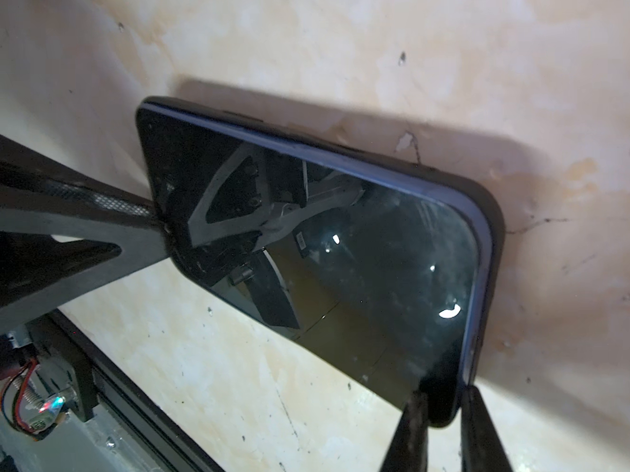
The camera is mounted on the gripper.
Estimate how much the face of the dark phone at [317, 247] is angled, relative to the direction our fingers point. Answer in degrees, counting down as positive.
-7

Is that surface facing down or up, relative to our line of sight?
Down.

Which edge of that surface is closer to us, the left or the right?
The right edge.

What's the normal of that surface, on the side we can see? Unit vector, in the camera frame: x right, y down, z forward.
x=-0.72, y=0.33, z=-0.62

